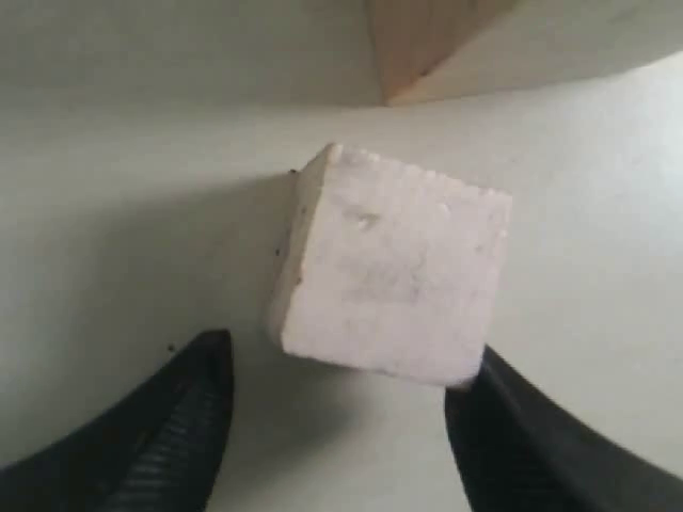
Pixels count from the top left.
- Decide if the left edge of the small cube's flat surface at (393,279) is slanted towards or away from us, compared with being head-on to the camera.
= Towards.
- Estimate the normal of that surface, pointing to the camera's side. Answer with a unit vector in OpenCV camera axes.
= [0.19, -0.02, -0.98]
